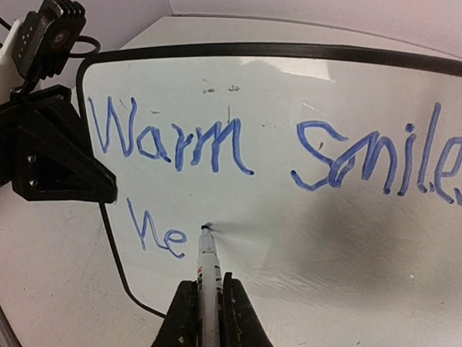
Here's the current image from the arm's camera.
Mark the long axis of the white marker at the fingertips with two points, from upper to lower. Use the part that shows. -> 206,223 and 211,346
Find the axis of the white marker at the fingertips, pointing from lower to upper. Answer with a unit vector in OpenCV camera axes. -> (-0.10, -0.23, 0.97)
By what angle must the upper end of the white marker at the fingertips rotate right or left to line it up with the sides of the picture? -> turn it 2 degrees right
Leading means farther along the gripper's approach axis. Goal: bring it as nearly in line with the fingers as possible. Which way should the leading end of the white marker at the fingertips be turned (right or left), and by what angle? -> turn it 1 degree right
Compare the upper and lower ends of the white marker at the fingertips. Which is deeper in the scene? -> the upper end
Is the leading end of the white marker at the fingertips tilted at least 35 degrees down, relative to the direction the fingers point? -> no
